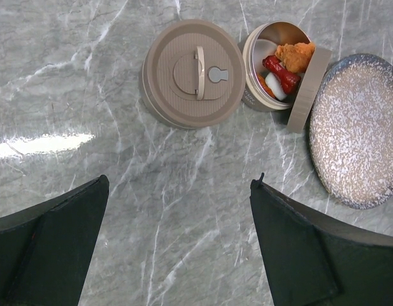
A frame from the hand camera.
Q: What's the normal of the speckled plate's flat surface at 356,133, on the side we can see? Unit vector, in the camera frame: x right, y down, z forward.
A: [0.38, 0.02, -0.92]
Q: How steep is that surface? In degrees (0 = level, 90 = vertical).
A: 1 degree
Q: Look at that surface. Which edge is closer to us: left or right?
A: the left edge
